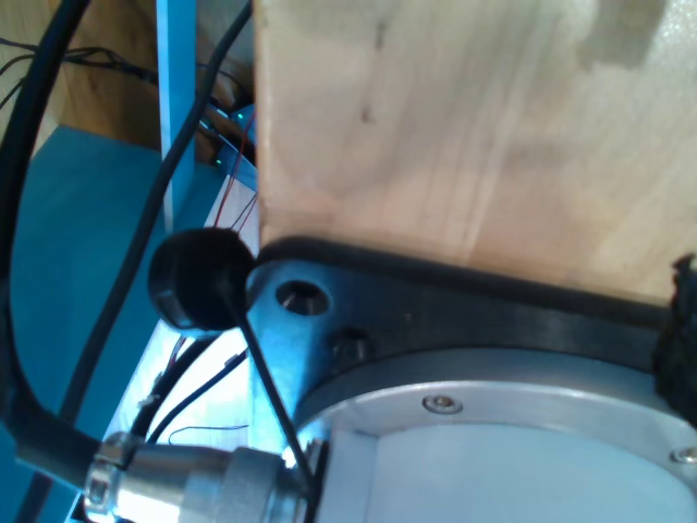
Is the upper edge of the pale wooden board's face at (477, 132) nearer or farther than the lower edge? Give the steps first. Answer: Normal (right, down, forward): [-0.17, 0.73, -0.67]
Result: Nearer
